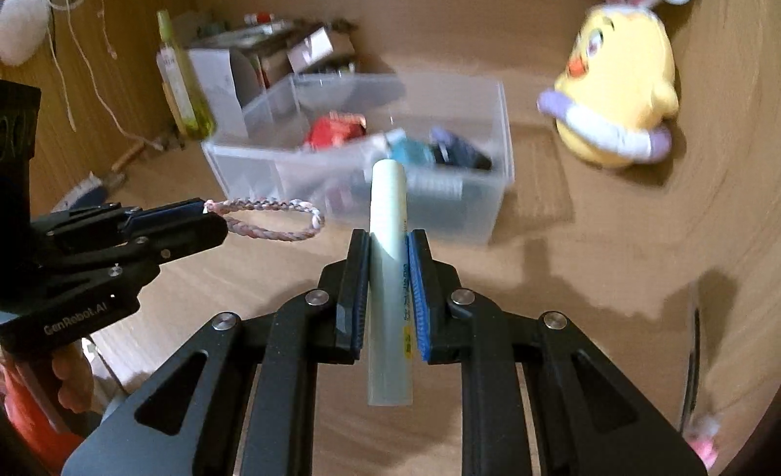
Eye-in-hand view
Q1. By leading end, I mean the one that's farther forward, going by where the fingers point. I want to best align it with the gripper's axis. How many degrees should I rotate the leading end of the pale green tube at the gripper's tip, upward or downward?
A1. turn it downward by 41°

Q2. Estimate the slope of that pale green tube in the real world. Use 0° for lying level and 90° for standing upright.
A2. 19°

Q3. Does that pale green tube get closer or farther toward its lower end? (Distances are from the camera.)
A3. closer

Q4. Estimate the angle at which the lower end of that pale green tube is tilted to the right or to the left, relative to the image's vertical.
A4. 0°

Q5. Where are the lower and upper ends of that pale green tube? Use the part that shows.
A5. [388, 406] and [388, 159]

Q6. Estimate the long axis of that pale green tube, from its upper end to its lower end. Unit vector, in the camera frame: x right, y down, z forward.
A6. [0.00, 0.94, -0.35]

